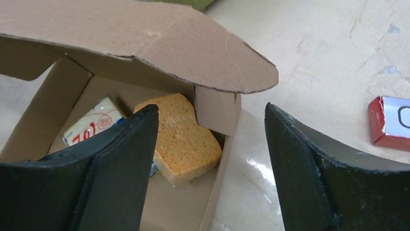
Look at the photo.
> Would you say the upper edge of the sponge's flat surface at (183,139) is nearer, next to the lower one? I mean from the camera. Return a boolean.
False
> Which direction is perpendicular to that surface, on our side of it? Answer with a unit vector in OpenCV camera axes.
[0.13, -0.47, -0.87]
